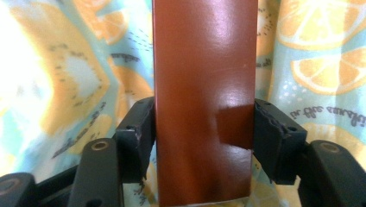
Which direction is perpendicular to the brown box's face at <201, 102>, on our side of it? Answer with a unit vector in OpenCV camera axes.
[0.09, 0.07, -0.99]
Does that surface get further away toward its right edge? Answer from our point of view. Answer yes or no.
Yes
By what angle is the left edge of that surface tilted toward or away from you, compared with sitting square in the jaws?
5° toward
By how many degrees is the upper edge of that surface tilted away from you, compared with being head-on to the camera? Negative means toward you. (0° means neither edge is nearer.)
-4
